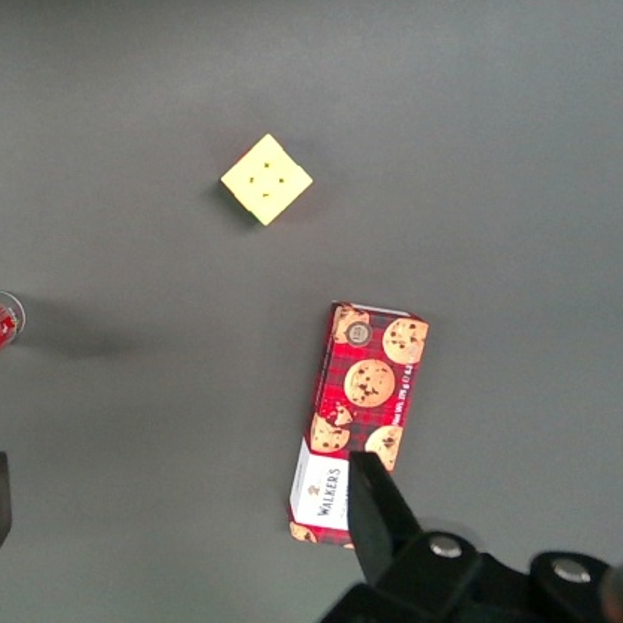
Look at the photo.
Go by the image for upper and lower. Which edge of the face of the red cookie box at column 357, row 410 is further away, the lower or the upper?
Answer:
the lower edge
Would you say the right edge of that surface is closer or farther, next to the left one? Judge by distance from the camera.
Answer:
farther
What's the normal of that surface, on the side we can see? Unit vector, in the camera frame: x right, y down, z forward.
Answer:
(0.18, 0.24, -0.95)
